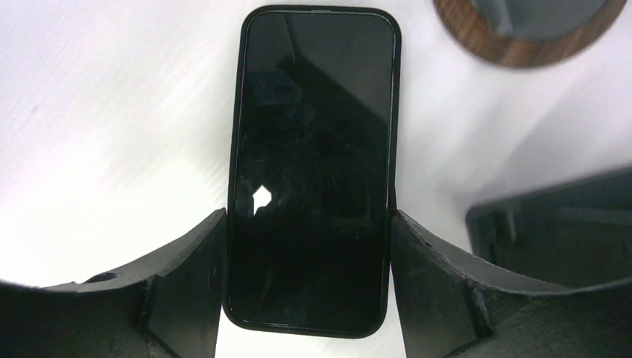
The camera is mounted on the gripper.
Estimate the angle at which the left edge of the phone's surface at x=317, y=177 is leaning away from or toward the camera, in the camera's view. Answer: 2° away from the camera
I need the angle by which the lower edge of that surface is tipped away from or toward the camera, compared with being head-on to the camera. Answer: 1° toward the camera
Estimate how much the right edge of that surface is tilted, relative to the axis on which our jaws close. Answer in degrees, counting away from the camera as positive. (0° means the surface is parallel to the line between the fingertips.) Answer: -3
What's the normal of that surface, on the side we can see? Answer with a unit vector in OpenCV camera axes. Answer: x=-0.04, y=-0.01, z=-1.00
